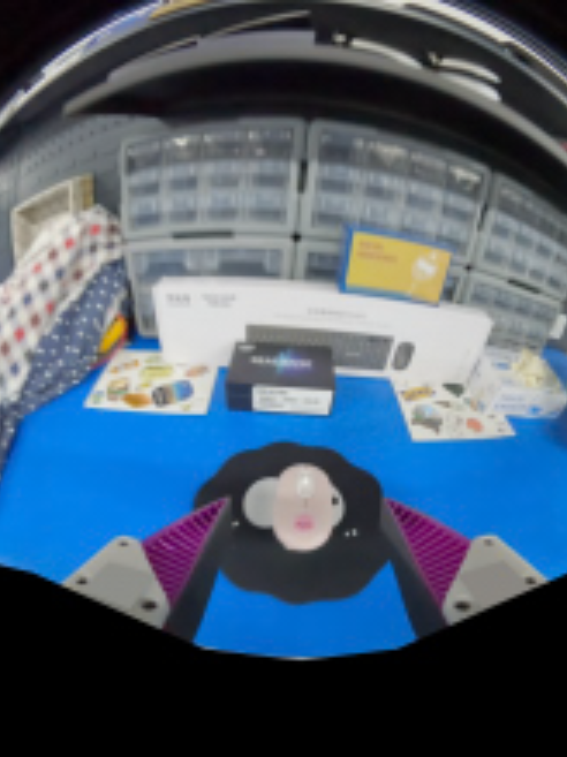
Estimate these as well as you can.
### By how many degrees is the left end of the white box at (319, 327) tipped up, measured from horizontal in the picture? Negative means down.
7

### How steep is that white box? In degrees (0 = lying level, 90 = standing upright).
3 deg

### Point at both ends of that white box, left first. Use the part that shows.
(151, 311) and (486, 355)

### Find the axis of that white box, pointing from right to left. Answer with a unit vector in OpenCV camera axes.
x=-0.99, y=-0.11, z=-0.02

